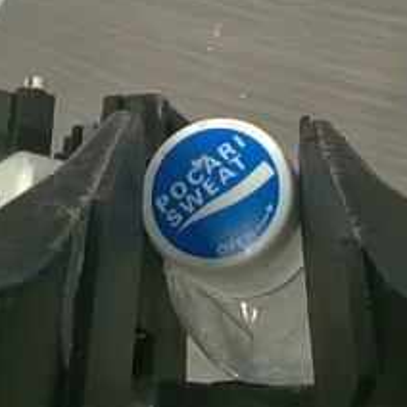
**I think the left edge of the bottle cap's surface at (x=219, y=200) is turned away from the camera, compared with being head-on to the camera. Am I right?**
yes

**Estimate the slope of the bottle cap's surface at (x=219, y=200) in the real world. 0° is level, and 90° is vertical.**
13 degrees

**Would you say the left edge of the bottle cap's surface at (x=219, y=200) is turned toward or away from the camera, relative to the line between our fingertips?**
away

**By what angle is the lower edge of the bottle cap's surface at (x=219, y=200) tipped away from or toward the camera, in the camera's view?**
toward by 12 degrees

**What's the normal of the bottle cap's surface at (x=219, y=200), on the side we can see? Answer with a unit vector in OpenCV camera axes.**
(-0.23, -0.20, -0.95)

